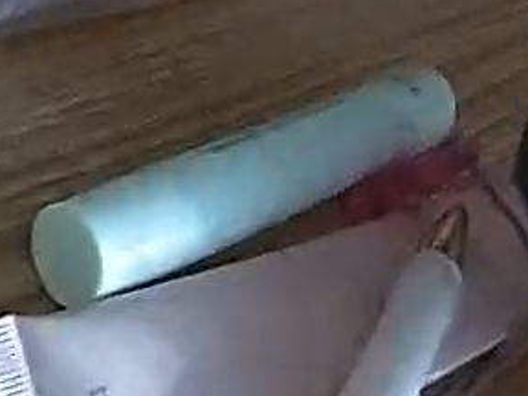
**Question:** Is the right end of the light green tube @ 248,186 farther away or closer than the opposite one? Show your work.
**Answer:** Ends: right 452,87; left 37,277
Axis, left to right (right, down, forward): [0.60, -0.26, 0.76]
Result: farther away

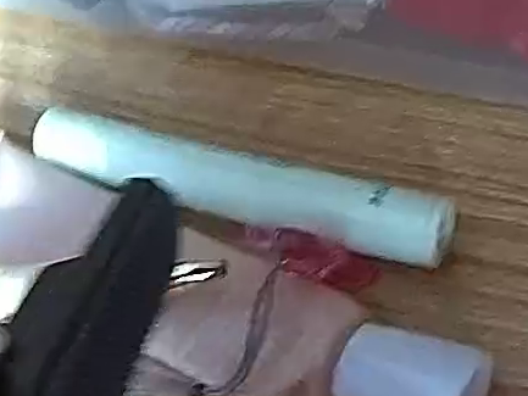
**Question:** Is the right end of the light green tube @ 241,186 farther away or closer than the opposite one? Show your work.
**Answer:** Ends: right 453,236; left 33,125
Axis, left to right (right, down, forward): [0.87, 0.22, -0.43]
Result: closer

